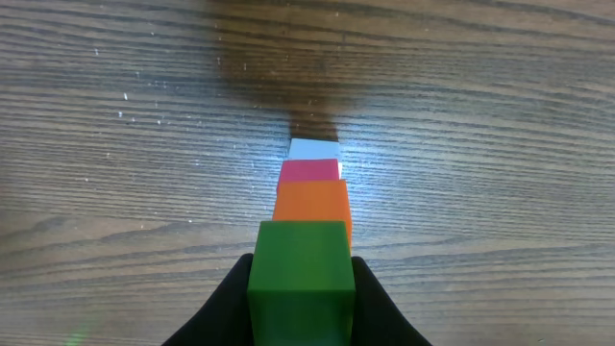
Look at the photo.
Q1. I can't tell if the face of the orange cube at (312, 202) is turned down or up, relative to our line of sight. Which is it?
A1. Up.

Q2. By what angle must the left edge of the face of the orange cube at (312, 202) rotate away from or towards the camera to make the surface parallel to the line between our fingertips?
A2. Turn it 6° towards the camera.

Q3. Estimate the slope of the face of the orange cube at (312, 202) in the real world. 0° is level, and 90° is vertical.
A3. 79°.

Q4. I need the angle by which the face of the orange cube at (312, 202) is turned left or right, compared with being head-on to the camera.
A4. 7° left.

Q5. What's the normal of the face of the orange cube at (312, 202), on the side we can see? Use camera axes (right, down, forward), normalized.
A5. (-0.09, -0.78, -0.61)

